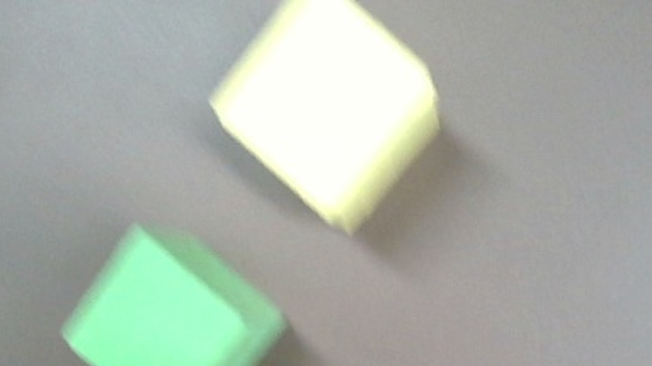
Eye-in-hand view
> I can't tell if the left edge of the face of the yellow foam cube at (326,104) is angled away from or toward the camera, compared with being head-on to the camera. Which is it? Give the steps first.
Normal (right, down, forward): (-0.17, -0.13, -0.98)
Result: away
